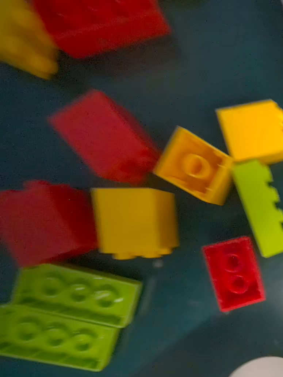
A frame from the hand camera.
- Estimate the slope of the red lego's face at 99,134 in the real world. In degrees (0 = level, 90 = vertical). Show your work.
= Normal (right, down, forward): (-0.45, -0.02, -0.89)
Up: (-0.44, -0.05, -0.90)
Result: 2 degrees
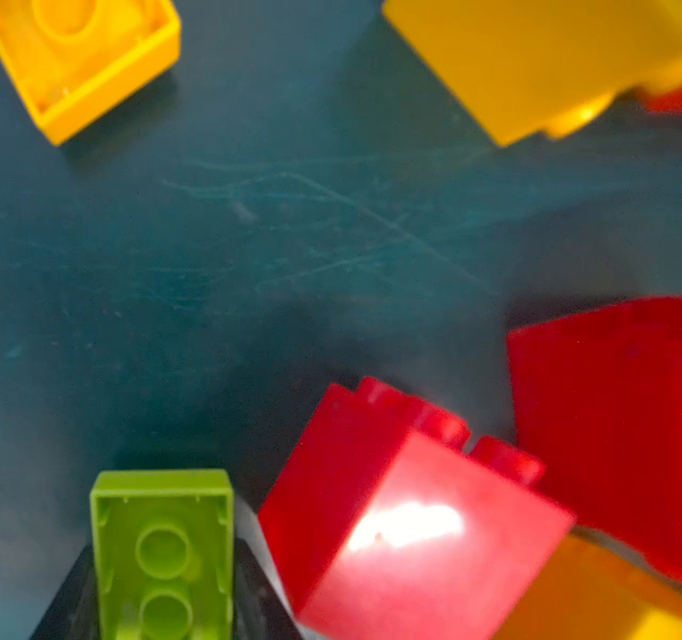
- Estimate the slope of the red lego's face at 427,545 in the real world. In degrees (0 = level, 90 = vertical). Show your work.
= Normal (right, down, forward): (0.38, 0.09, -0.92)
Up: (0.39, 0.09, -0.91)
Result: 1 degree
